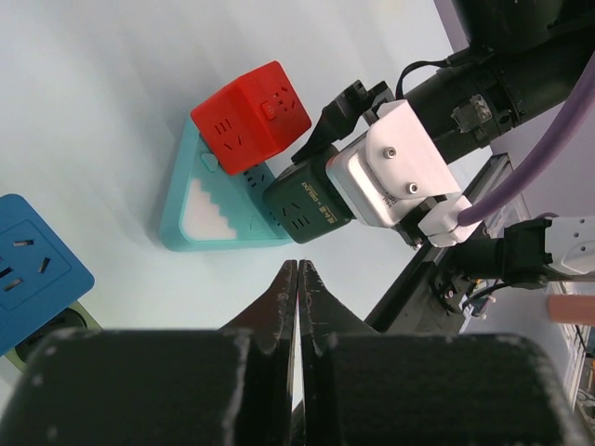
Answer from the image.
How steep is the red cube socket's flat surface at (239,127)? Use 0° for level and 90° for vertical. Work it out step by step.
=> Normal (right, down, forward): x=-0.42, y=0.55, z=-0.72
Up: x=0.61, y=-0.13, z=-0.78
Result: 77°
